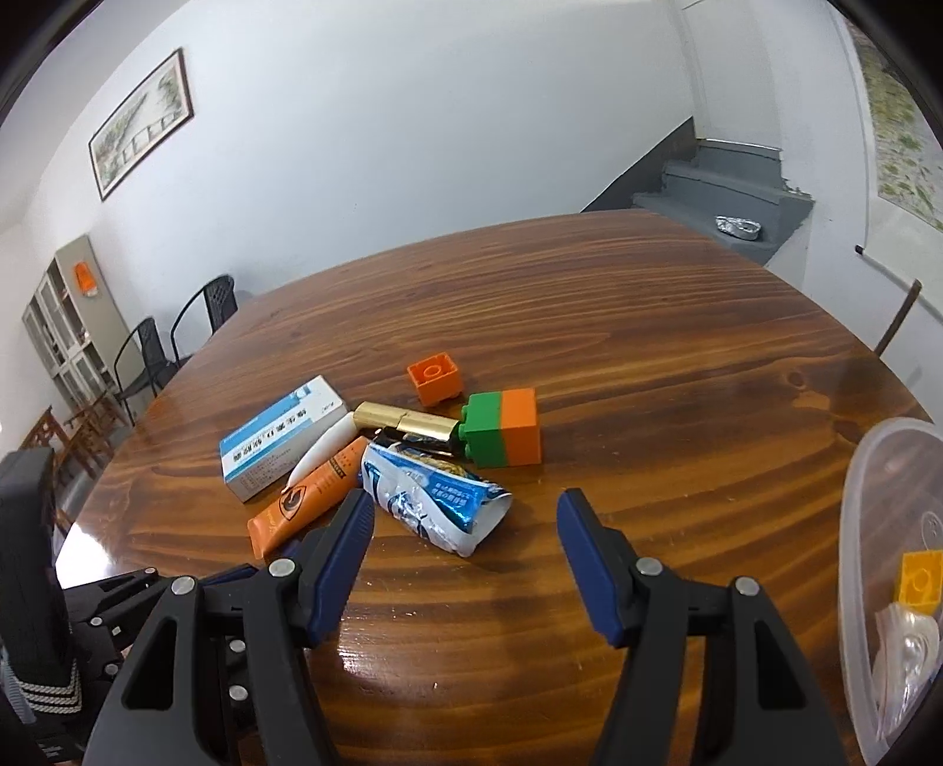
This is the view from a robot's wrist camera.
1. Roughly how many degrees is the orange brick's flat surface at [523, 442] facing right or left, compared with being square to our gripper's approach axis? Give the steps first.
Normal (right, down, forward): (-0.09, 0.59, -0.80)
Fingers: (-0.02, -0.20, 0.98)
Result: Left by 7°
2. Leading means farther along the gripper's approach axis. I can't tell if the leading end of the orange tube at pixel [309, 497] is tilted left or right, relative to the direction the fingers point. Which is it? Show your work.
Ends: right [372, 445]; left [249, 548]
Axis, left to right (right, down, forward): (0.73, -0.60, 0.34)
Fingers: (-0.02, -0.20, 0.98)
Result: Right
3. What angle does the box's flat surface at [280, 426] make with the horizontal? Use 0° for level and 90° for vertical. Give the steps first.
Normal (right, down, forward): (-0.20, -0.79, -0.58)
Up: (-0.21, -0.79, -0.57)
Result: 0°
